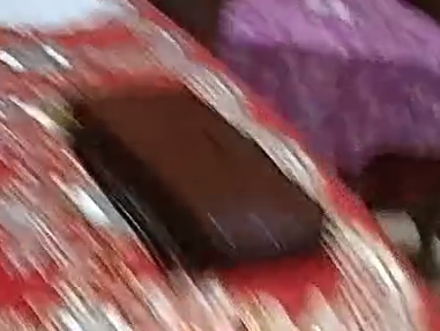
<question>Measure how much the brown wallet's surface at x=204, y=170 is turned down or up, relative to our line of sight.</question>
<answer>Up by 62°</answer>
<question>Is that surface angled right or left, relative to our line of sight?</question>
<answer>Right</answer>
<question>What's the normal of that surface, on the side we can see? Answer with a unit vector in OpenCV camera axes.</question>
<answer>x=0.17, y=-0.88, z=-0.45</answer>
